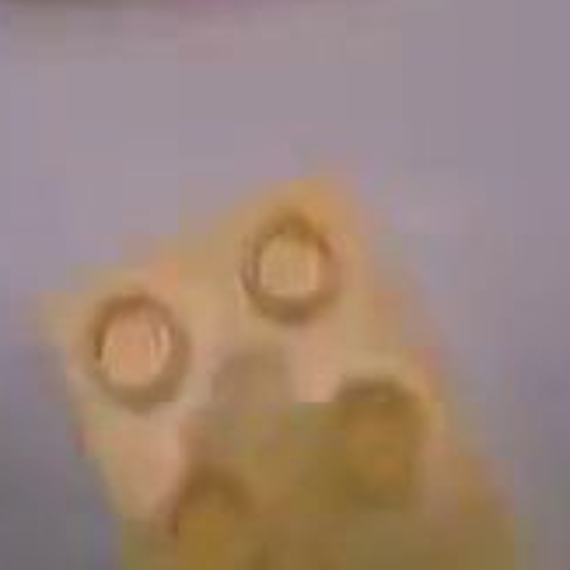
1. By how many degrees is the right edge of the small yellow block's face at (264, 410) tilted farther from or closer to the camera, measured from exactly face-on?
farther from the camera by 5 deg
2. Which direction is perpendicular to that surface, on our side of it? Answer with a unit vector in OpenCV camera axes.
(0.09, -0.12, -0.99)
